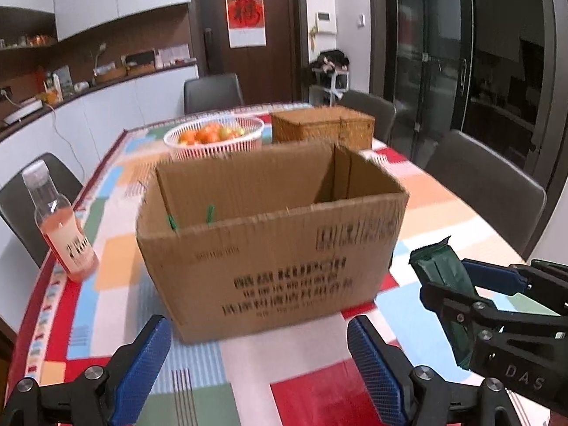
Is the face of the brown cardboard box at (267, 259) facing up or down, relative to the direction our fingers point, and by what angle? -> Down by 25 degrees.
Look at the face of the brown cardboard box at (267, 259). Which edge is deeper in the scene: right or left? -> Right.
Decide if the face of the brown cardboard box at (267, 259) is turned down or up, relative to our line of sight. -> Down.
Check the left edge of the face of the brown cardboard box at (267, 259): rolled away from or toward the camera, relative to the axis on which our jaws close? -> Toward.
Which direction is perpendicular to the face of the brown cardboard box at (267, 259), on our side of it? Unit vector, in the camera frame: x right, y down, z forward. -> (0.28, 0.53, -0.80)
